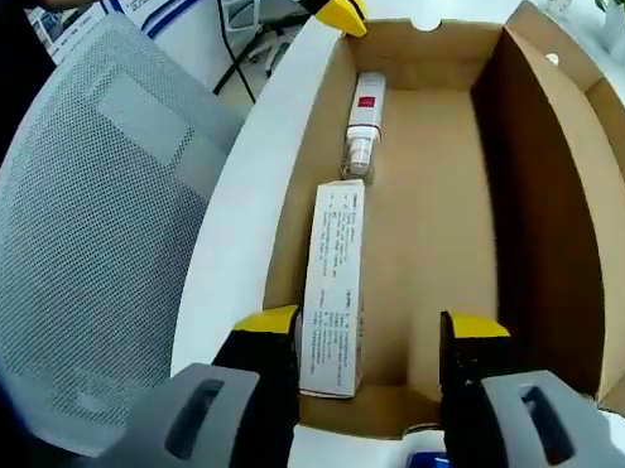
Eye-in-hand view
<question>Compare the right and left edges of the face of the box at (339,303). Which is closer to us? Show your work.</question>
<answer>Normal (right, down, forward): (-0.25, -0.33, -0.91)
Result: Right.</answer>
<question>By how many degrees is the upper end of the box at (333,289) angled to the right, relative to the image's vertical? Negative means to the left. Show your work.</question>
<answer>Ends: upper (341,179); lower (329,397)
Result: 3</answer>
